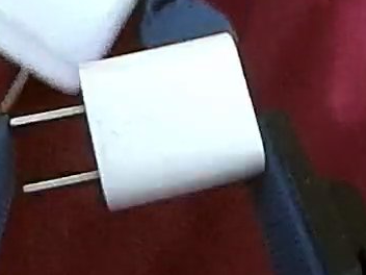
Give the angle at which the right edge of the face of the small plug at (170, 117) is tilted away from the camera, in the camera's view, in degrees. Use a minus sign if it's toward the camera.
0
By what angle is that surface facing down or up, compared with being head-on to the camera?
8° up
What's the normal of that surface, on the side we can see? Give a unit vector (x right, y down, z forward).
[0.02, -0.12, -0.99]
